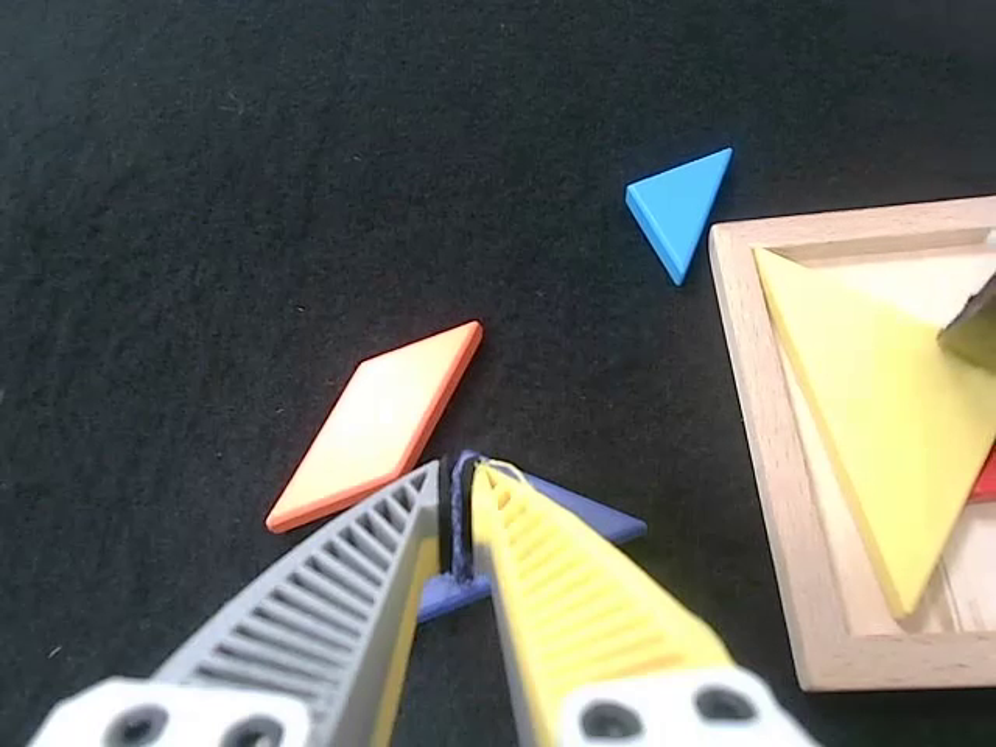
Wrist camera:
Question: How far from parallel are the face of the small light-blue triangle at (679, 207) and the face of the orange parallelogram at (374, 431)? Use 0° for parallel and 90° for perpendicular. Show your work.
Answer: Normal (right, down, forward): x=-0.08, y=-0.43, z=-0.90
Other normal: x=-0.18, y=-0.44, z=-0.88
Result: 6 degrees

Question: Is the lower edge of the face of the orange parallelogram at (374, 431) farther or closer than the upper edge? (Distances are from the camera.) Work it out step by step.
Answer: Normal (right, down, forward): x=-0.18, y=-0.44, z=-0.88
Result: Closer

